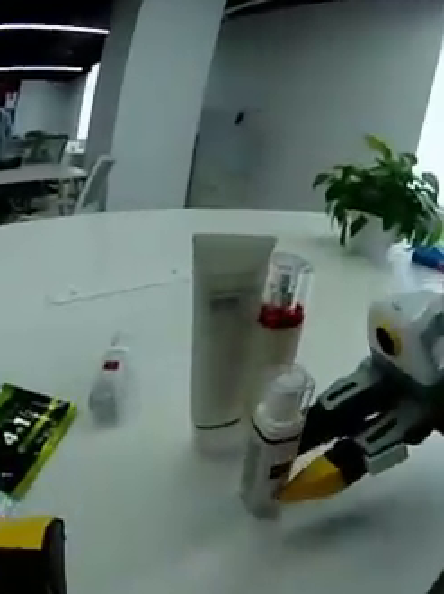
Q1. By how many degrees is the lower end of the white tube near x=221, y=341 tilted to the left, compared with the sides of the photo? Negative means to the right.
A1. 5

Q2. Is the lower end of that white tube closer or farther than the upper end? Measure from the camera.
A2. farther

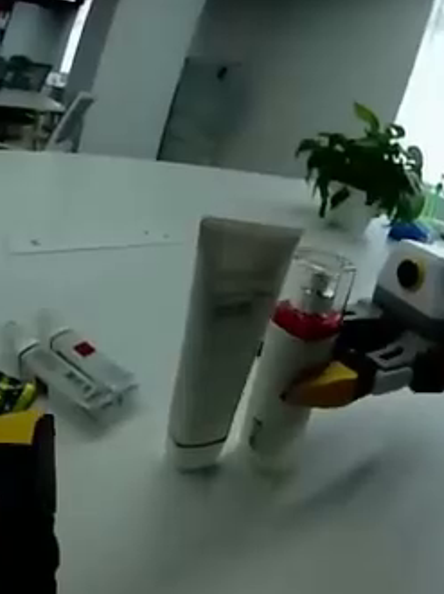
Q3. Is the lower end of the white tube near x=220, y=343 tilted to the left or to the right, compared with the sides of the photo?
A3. to the left

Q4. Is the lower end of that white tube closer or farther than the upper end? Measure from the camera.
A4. farther

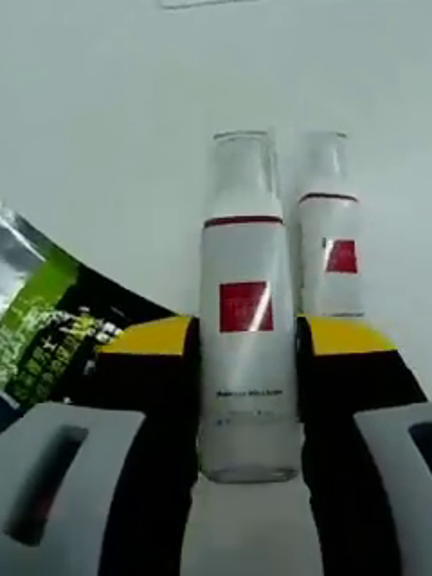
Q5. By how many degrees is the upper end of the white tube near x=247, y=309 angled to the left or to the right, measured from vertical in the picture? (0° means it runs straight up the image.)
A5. 1 degree to the left

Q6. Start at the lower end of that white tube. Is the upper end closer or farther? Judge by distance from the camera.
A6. farther

